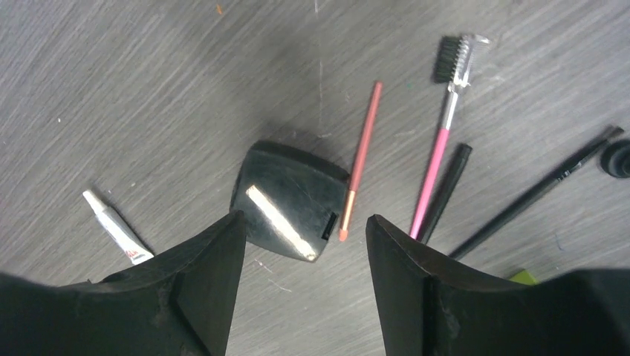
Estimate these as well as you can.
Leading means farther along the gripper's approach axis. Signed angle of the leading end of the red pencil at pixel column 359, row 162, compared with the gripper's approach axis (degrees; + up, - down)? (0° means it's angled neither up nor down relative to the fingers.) 62
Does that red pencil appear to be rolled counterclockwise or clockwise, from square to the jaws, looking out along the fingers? clockwise
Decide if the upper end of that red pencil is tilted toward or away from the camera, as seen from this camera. toward the camera
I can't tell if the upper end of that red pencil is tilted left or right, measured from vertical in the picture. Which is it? right
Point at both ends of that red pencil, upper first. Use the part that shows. column 379, row 81 and column 340, row 241
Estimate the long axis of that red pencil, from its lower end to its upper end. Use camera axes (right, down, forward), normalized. [0.17, -0.92, -0.36]
